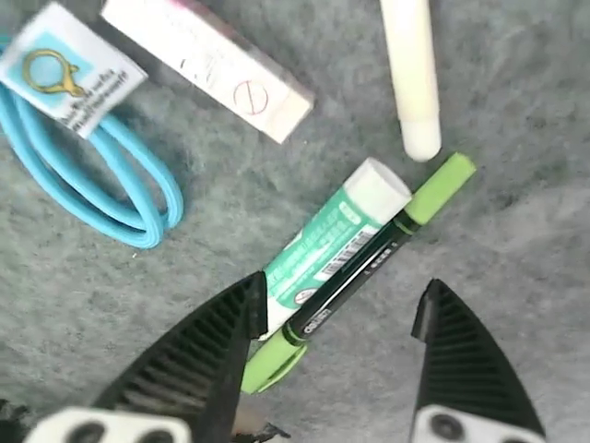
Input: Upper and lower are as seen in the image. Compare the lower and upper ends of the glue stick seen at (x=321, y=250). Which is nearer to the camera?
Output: The upper end.
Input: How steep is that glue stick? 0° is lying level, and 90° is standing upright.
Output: 3°.
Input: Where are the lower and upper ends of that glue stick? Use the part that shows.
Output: (x=252, y=331) and (x=390, y=169)
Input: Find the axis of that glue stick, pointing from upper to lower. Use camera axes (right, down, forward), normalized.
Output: (-0.57, 0.72, 0.40)
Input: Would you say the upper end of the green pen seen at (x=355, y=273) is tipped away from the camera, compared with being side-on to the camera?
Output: No.
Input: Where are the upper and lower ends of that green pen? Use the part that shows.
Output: (x=468, y=158) and (x=242, y=390)
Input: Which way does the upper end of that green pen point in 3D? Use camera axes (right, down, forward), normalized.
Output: (0.56, -0.70, -0.45)
